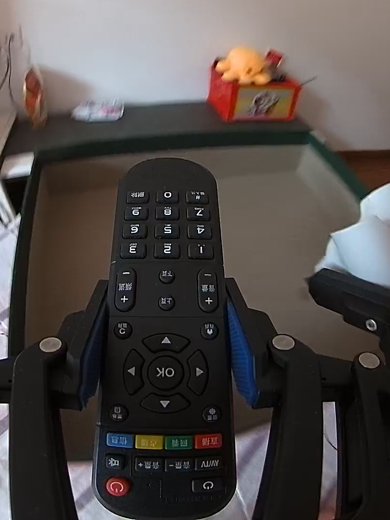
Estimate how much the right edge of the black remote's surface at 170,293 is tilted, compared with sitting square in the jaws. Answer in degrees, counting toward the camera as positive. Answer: 0
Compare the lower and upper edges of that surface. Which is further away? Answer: upper
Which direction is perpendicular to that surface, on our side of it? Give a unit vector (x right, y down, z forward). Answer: (0.11, -0.48, -0.87)
